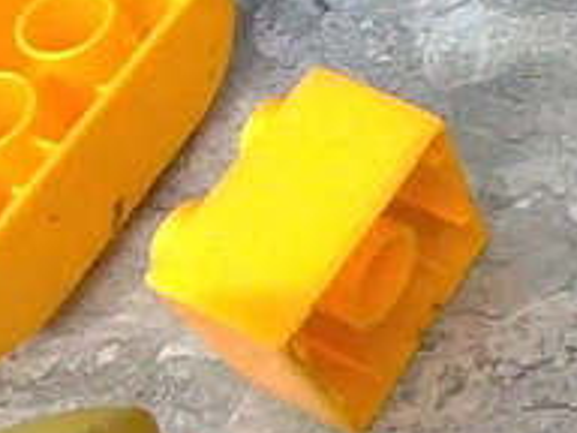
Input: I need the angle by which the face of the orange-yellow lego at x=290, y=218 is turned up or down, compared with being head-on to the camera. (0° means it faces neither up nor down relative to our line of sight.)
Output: up by 27 degrees
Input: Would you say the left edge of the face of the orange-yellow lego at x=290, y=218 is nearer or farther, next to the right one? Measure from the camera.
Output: farther
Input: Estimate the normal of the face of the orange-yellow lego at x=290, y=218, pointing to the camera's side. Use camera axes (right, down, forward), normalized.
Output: [-0.28, -0.43, -0.86]
